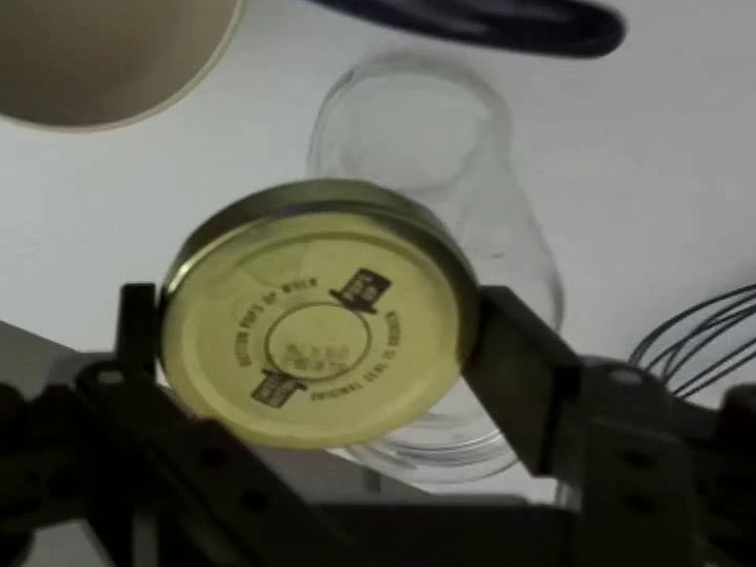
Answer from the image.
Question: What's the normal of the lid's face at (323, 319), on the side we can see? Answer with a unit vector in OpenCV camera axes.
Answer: [0.23, 0.49, -0.84]

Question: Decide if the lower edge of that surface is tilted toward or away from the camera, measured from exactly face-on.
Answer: Away.

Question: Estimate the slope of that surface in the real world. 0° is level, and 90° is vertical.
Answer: 16 degrees.

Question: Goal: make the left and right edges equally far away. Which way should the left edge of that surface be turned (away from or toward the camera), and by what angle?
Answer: Turn it away from the camera by 11 degrees.

